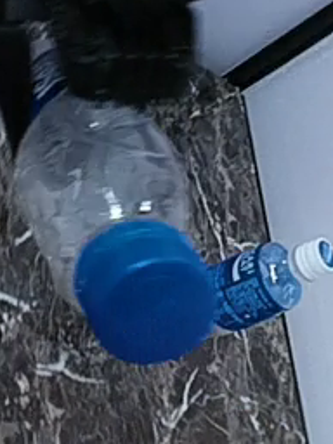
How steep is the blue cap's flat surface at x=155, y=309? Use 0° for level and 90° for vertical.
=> 54°
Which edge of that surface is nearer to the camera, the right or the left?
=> left
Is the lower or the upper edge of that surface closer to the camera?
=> upper
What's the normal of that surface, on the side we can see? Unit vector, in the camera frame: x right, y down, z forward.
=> (0.35, 0.45, -0.82)
